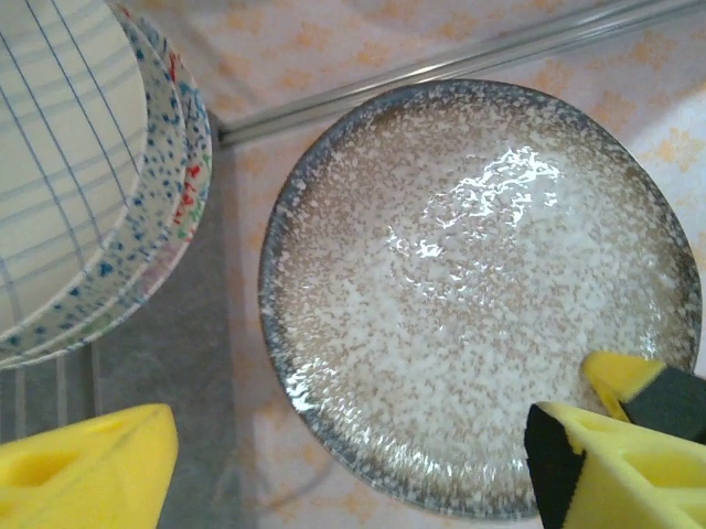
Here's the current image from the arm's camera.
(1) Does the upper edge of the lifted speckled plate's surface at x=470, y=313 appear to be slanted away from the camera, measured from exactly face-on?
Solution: Yes
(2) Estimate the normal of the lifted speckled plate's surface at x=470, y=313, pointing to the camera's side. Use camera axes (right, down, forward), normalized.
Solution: x=-0.02, y=-0.25, z=-0.97
